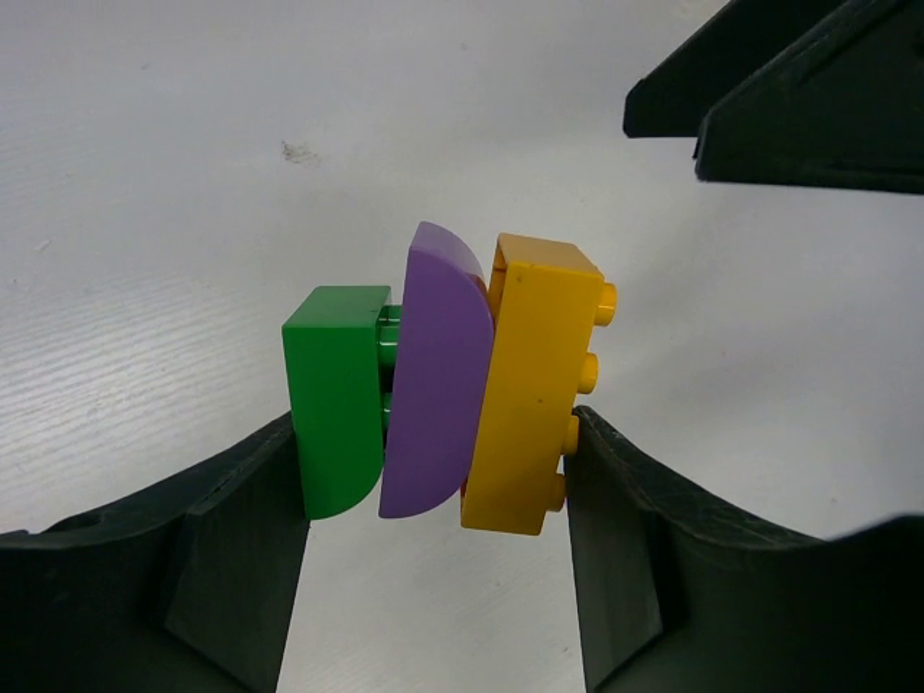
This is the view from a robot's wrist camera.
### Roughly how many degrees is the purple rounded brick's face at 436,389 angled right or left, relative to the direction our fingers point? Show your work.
Normal (right, down, forward): (0.02, 0.33, -0.94)
Fingers: (0.00, -0.76, 0.65)
Result: right by 1 degree

